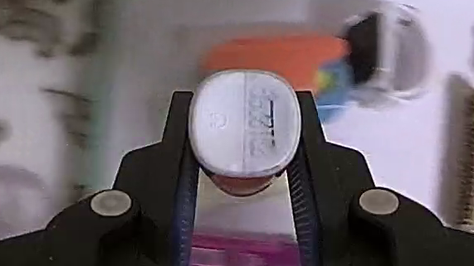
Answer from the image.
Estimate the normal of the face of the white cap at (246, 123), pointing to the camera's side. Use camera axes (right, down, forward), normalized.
x=0.00, y=-0.10, z=-1.00
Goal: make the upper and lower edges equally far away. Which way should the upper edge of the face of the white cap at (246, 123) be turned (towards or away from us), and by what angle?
Turn it towards us by 7°.
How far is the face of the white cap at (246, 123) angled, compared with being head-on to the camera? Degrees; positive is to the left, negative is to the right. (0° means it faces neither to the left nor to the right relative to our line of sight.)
-1
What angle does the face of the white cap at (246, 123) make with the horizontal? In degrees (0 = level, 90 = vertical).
11°.
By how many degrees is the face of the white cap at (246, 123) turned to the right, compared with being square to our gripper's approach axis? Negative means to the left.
-1
